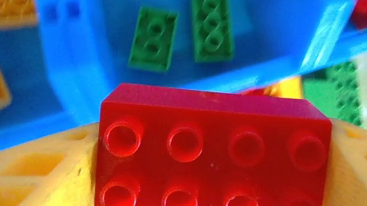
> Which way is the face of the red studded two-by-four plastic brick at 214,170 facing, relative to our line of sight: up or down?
down
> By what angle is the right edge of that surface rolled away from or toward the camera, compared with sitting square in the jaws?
3 degrees away
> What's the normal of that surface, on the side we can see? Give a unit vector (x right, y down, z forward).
x=-0.04, y=0.26, z=-0.97
